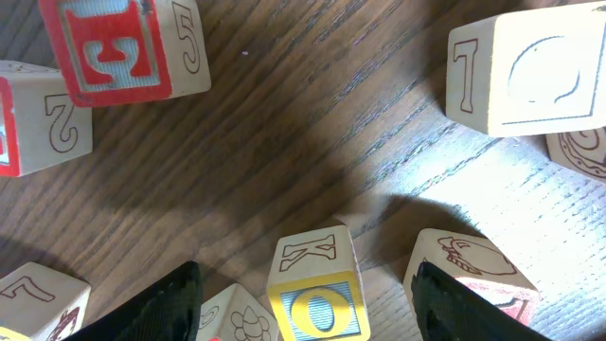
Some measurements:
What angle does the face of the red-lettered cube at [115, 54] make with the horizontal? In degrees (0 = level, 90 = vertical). 2 degrees
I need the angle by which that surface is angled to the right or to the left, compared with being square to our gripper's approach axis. Left by 1 degree
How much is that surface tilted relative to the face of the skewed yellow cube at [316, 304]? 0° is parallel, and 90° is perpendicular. 2 degrees
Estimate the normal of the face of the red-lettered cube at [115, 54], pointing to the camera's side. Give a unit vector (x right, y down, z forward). [-0.03, 0.32, -0.95]
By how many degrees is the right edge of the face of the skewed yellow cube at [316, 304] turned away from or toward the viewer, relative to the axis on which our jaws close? Toward by 2 degrees
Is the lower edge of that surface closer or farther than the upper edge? Farther
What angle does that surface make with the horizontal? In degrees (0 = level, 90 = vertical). 1 degree
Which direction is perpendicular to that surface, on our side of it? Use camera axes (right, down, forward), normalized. [-0.05, 0.33, -0.94]
